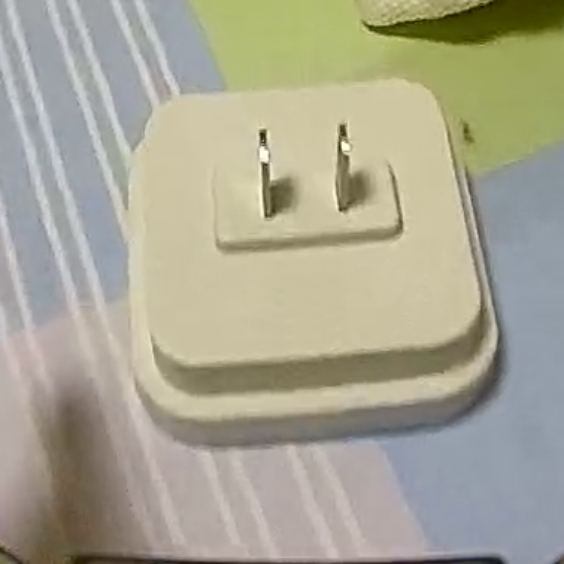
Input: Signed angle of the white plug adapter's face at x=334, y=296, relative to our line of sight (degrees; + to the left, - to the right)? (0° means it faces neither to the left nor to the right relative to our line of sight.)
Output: 4
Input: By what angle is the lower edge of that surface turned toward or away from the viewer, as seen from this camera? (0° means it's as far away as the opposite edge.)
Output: Toward the viewer by 22°.
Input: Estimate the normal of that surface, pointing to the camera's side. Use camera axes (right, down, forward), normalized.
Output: x=-0.11, y=-0.39, z=-0.91
